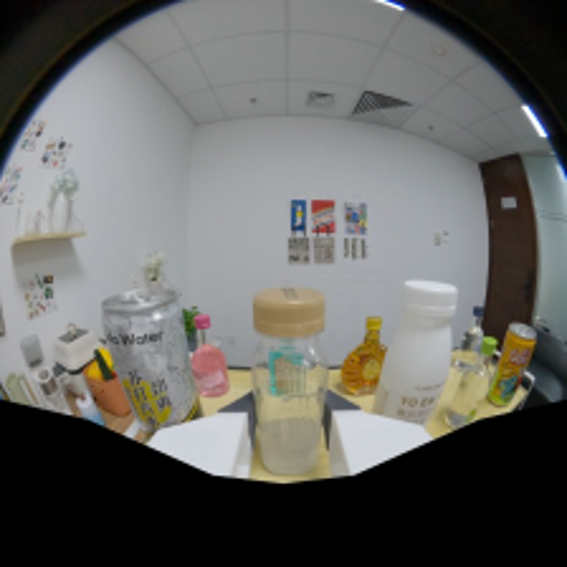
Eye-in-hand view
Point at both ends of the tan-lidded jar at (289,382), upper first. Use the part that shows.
(288,289) and (288,472)
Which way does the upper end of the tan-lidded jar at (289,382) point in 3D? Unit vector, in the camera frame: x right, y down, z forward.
[-0.01, -0.99, -0.14]
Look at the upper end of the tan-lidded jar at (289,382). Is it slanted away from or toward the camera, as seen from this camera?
toward
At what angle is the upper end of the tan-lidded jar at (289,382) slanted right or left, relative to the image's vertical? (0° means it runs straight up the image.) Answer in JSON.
{"direction": "none", "degrees": 0}
